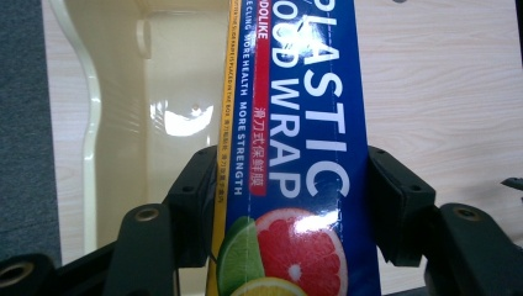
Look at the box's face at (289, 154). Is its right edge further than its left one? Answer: yes
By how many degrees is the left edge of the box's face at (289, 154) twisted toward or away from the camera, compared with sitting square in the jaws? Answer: toward the camera by 7°
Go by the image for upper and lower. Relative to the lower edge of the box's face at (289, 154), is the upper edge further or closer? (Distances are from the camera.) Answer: further
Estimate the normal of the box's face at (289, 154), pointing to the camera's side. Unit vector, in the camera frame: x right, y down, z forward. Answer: x=0.12, y=-0.32, z=-0.94
